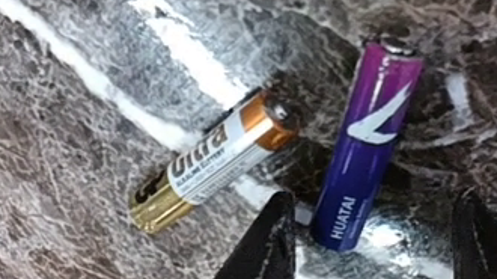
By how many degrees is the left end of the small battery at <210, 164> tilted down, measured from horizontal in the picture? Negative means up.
37

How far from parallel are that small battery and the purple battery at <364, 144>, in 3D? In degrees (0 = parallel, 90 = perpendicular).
35 degrees

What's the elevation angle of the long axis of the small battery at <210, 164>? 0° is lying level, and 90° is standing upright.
1 degree

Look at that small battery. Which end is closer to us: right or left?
the right end

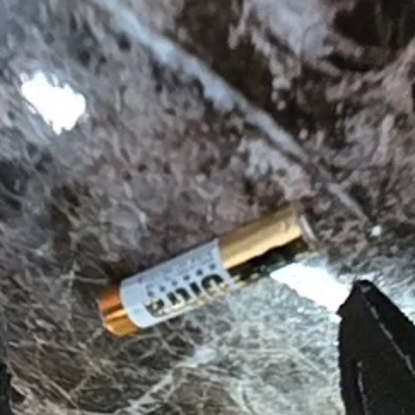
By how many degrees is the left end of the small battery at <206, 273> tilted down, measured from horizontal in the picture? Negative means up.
25

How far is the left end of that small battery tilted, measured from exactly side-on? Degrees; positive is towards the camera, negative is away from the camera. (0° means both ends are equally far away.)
-24

